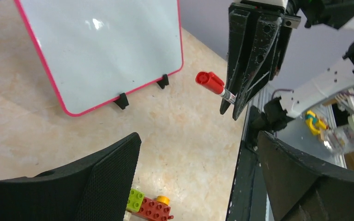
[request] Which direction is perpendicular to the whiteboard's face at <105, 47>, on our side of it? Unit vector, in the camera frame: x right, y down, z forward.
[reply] x=0.75, y=0.26, z=-0.61
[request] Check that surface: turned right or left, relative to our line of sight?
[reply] right
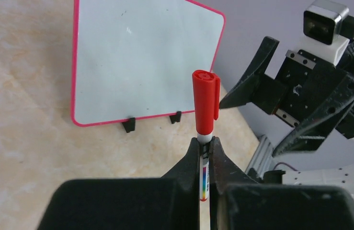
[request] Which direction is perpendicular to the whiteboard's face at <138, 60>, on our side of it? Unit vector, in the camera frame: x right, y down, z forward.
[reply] x=0.61, y=0.46, z=-0.65
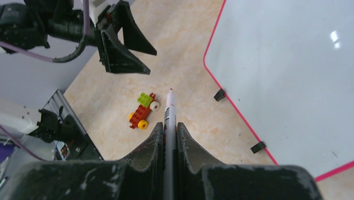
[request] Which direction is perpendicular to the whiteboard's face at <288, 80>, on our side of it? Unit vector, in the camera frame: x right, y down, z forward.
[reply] x=-0.91, y=0.17, z=-0.38
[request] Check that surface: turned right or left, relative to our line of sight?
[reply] left
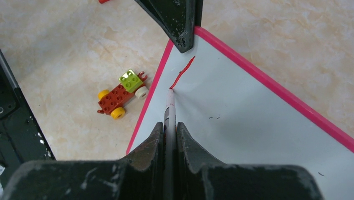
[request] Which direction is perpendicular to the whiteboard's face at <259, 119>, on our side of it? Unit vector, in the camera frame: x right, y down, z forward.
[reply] x=-0.59, y=0.44, z=-0.68
